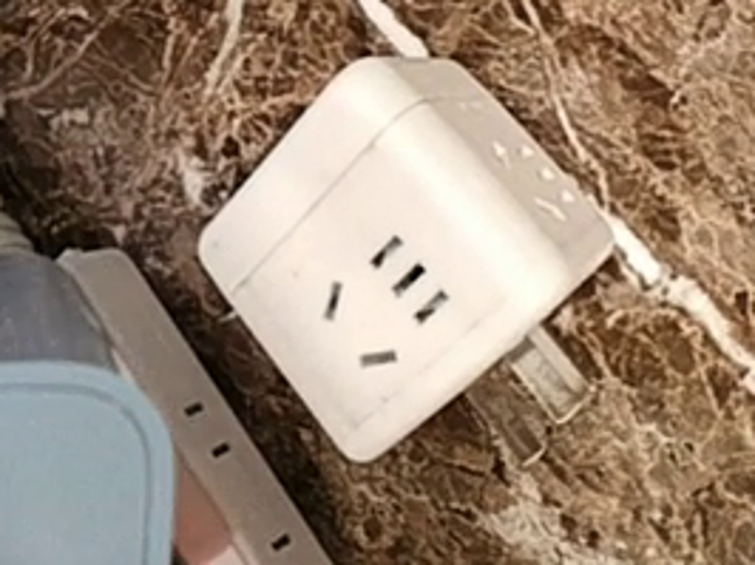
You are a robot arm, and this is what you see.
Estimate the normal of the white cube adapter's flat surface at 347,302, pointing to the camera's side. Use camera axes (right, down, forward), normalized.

x=-0.40, y=0.18, z=-0.90

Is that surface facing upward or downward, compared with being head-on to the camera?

Down

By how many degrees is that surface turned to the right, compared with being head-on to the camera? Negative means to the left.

-26

